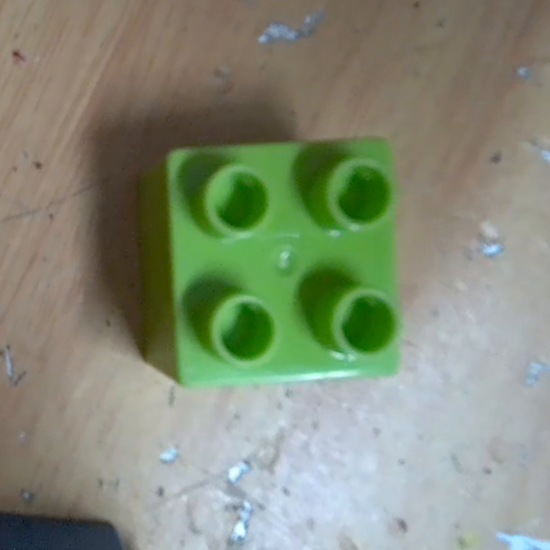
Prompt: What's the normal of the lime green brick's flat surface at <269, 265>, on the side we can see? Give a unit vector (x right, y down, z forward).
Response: [0.40, 0.00, -0.91]

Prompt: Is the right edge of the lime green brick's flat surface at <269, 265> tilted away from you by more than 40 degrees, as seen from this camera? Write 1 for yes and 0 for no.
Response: 0

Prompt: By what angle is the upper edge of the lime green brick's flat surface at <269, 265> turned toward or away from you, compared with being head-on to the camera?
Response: 1 degree away

